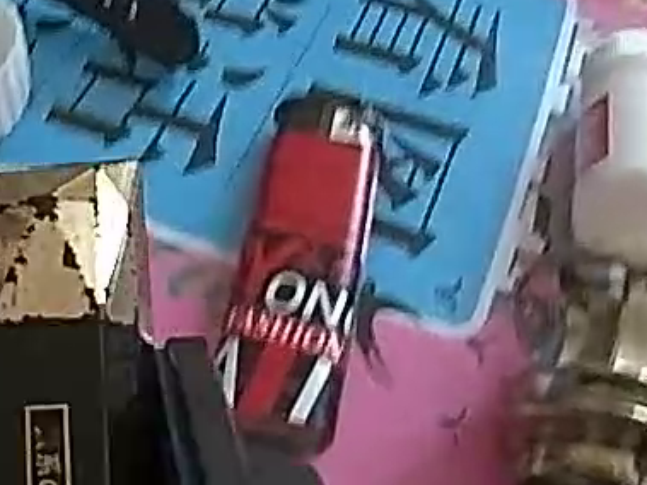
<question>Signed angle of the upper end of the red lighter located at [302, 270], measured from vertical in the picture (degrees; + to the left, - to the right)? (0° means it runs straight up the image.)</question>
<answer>-11</answer>
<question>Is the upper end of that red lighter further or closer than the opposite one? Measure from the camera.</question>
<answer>Further</answer>
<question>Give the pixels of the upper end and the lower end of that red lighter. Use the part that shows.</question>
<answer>[333, 93] and [265, 446]</answer>
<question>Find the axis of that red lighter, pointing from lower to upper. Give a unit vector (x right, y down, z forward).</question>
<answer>(0.13, -0.77, 0.63)</answer>
